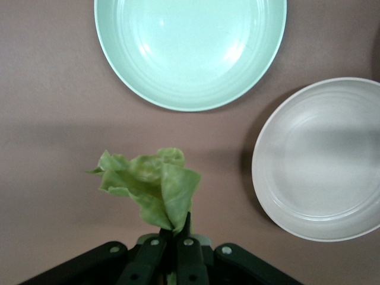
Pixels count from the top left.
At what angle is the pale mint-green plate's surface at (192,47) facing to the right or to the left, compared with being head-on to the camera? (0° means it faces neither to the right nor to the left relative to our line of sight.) Left by 1°
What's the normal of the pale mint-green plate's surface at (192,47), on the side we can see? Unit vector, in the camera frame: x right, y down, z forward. (-0.02, 0.18, -0.98)
